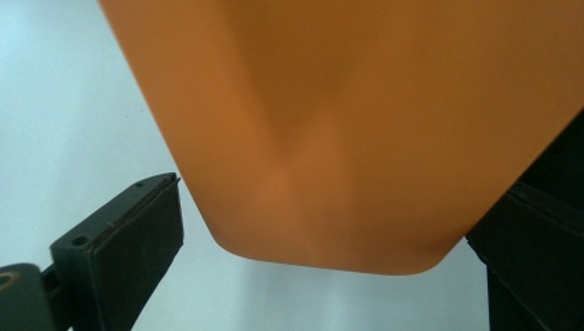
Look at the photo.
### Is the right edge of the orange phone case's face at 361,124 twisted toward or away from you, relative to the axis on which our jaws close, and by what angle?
7 degrees toward me

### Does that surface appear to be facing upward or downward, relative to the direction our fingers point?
downward

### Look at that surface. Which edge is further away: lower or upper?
the lower edge

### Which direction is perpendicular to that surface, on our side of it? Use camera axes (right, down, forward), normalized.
x=-0.12, y=0.75, z=-0.65

